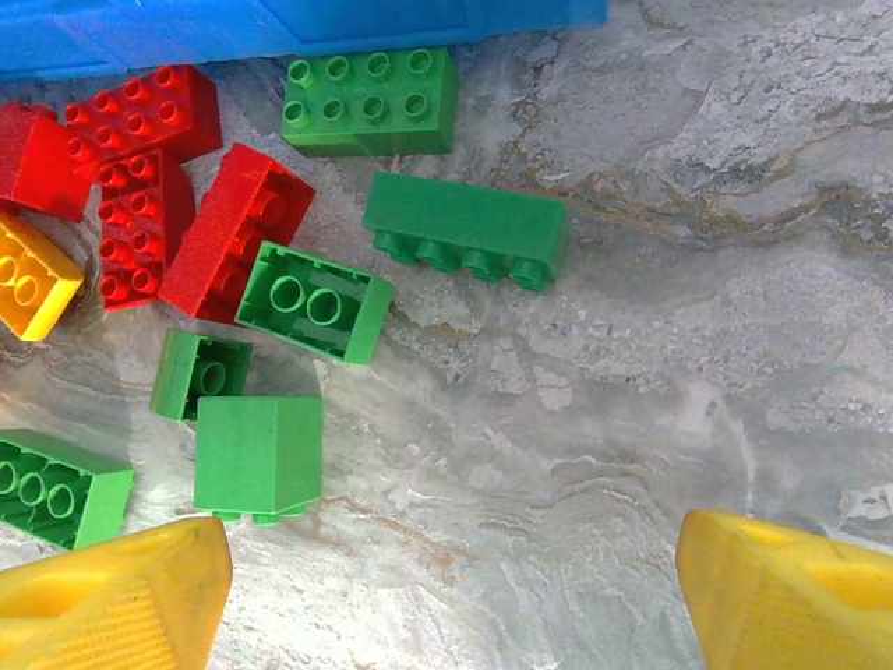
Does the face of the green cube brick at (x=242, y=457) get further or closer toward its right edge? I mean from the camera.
closer
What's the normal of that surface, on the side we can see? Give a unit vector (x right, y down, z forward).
[-0.26, -0.12, -0.96]
